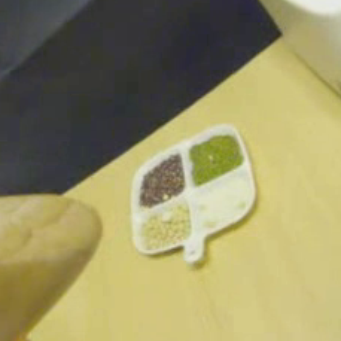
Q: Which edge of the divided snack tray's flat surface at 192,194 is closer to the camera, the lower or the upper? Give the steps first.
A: Normal (right, down, forward): (-0.53, -0.58, -0.62)
Result: The lower edge.
